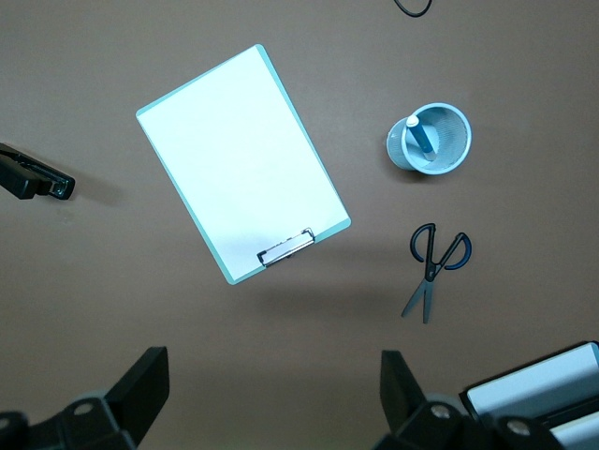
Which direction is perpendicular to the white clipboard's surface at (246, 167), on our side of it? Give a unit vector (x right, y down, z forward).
(-0.03, 0.12, -0.99)
